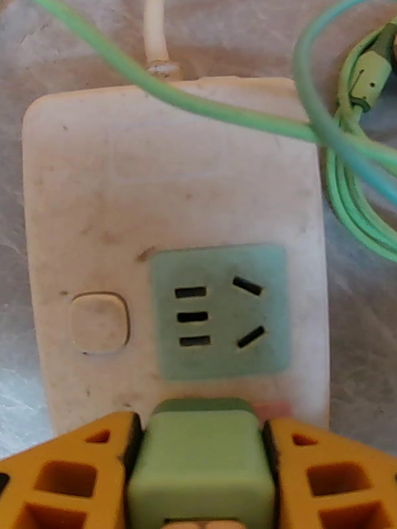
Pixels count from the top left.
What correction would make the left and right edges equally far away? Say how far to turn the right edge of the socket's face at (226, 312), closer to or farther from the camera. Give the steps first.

Normal (right, down, forward): x=0.06, y=0.07, z=-1.00
Result: turn it 7° closer to the camera

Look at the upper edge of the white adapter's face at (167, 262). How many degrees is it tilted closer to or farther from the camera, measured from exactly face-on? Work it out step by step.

Normal (right, down, forward): x=0.05, y=0.07, z=-1.00
Result: 4° closer

